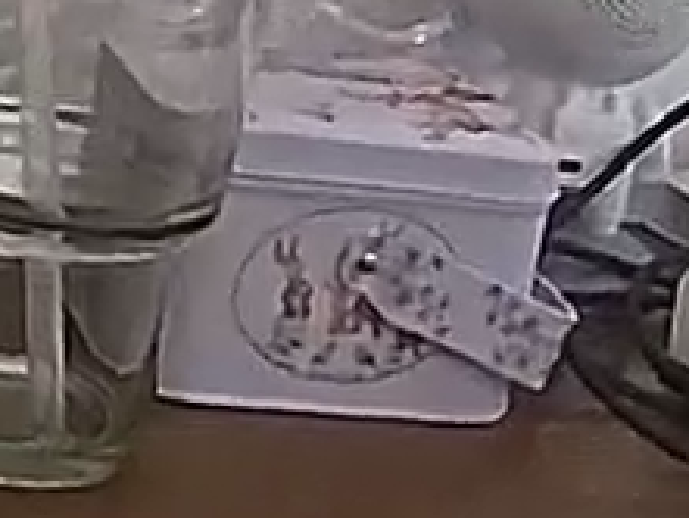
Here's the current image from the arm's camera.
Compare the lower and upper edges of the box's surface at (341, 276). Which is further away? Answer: lower
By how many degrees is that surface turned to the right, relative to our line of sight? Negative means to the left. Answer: 24
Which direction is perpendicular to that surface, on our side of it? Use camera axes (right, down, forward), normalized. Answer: x=0.39, y=0.28, z=-0.88
